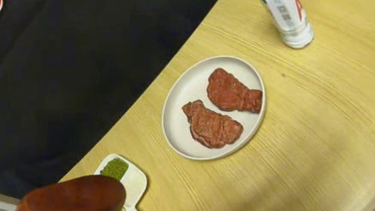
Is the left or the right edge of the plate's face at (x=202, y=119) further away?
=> Left.
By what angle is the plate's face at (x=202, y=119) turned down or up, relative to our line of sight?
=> 24° up.
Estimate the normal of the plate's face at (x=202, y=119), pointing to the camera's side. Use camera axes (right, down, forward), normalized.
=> x=-0.54, y=-0.39, z=-0.75
